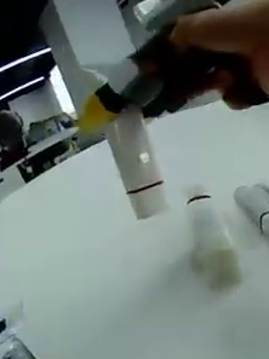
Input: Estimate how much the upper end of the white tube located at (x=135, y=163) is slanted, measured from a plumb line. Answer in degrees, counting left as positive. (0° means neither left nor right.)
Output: -1
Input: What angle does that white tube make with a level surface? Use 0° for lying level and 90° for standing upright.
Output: 72°
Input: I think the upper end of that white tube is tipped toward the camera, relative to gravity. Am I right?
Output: no
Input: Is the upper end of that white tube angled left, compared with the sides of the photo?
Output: yes
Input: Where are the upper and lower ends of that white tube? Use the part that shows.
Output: (x=117, y=111) and (x=153, y=216)
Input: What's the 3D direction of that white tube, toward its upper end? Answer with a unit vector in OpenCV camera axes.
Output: x=-0.32, y=-0.95, z=-0.03
